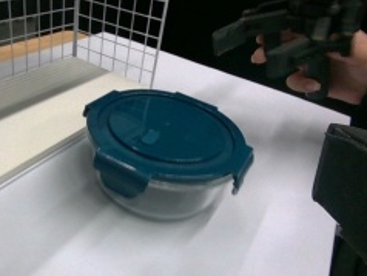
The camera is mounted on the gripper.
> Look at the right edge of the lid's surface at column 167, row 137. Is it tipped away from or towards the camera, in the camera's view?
Away.
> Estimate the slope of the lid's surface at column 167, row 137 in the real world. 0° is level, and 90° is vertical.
1°.
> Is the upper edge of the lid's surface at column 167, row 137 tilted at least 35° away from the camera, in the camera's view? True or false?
True.
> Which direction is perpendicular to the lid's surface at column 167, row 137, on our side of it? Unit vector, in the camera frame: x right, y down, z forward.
[0.25, -0.80, -0.54]
